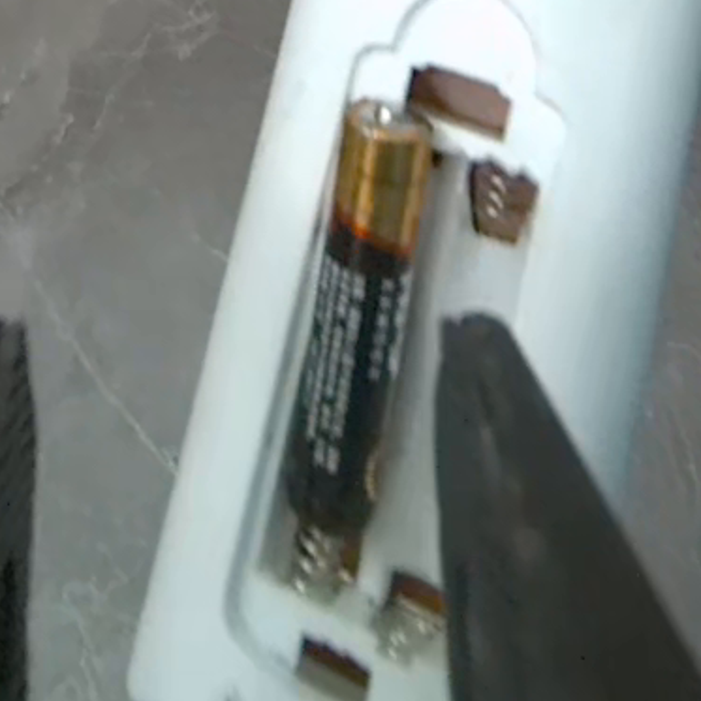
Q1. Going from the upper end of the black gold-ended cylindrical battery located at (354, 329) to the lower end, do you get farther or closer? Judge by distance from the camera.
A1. farther

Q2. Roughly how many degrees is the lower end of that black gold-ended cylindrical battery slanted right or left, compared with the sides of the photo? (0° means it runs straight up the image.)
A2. 10° left

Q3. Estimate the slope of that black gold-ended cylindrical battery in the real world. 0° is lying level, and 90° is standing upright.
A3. 44°

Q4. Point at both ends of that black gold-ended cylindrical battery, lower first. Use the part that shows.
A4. (309, 588) and (393, 103)

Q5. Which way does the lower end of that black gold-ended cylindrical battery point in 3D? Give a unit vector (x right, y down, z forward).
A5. [-0.20, 0.92, 0.34]

